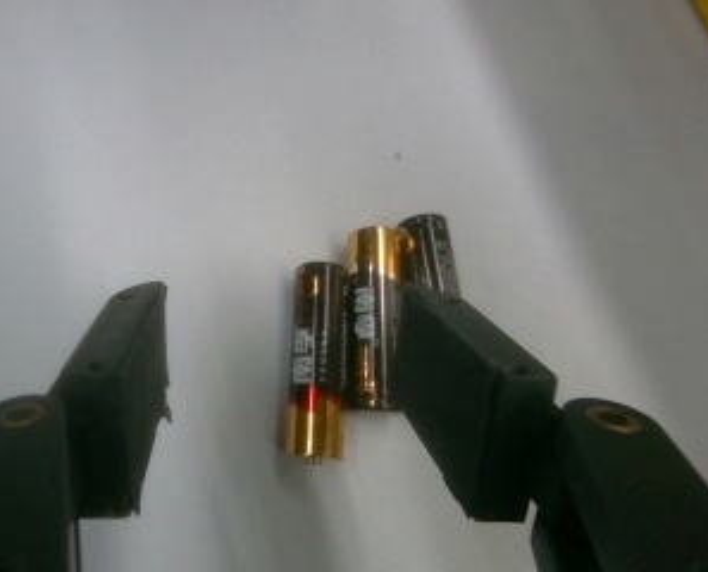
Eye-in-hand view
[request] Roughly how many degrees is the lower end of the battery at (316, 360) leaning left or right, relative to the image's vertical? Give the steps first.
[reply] Ends: lower (312, 461); upper (319, 263)
Result: left by 2°
